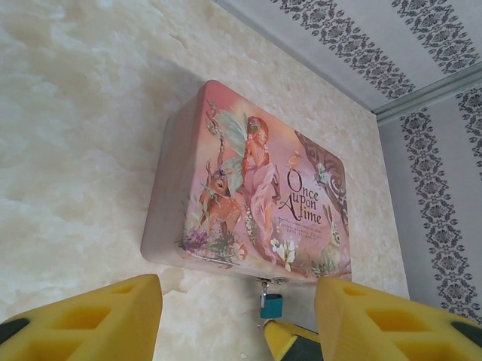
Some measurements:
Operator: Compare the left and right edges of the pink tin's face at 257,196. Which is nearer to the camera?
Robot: The left edge
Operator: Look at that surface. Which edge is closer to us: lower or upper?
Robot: The lower edge
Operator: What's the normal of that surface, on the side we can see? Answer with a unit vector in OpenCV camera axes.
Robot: (0.65, -0.26, -0.71)
